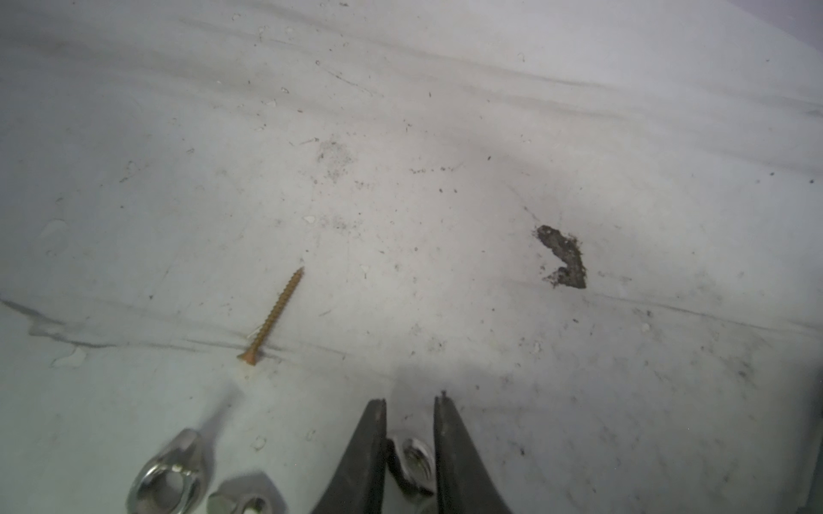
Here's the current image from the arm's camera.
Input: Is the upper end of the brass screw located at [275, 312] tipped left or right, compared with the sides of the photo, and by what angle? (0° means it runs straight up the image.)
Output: Right by 31 degrees.
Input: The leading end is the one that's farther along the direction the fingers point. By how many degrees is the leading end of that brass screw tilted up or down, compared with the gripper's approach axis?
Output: Up by 36 degrees.
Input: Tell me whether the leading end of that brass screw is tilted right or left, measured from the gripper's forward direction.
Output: Right.
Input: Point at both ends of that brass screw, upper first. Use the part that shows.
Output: [302, 267] and [245, 362]
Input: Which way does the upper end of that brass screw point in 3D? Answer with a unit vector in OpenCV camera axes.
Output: [0.38, -0.83, 0.41]
